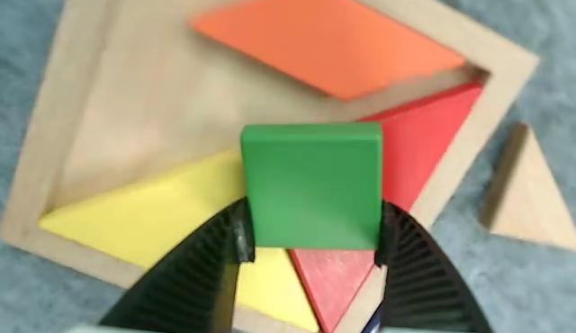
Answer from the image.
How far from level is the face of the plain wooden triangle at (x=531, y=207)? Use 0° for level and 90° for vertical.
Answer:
4 deg
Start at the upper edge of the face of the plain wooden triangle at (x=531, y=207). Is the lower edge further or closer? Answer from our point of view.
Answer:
Further
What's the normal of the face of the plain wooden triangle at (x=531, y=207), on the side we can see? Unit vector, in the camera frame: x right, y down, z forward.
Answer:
[0.01, 0.32, -0.95]
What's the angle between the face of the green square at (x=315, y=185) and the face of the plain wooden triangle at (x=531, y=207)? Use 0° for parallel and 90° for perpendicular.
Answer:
15 deg
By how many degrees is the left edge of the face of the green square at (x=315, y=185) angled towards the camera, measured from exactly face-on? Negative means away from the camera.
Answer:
-6
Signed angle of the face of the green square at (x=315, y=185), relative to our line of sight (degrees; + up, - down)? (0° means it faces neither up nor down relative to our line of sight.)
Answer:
-33
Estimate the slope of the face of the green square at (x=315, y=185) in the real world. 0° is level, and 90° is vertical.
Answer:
11 deg
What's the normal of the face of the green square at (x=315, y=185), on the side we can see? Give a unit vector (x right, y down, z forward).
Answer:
[-0.15, 0.50, -0.85]
